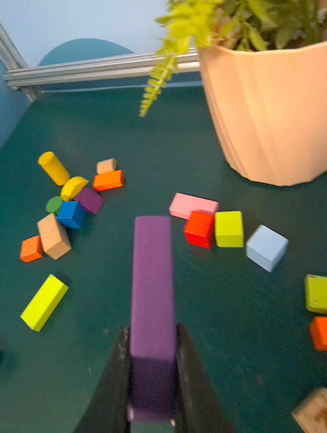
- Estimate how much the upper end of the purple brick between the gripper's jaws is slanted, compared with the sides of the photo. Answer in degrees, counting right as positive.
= 0
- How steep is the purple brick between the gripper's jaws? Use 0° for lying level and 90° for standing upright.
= 11 degrees
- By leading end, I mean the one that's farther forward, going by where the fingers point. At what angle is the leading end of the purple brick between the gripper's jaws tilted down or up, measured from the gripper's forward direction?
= 37 degrees up
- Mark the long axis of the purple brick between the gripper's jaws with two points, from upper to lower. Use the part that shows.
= column 153, row 216 and column 154, row 421
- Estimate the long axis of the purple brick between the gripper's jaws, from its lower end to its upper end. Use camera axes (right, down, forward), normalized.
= x=-0.03, y=-0.91, z=0.40
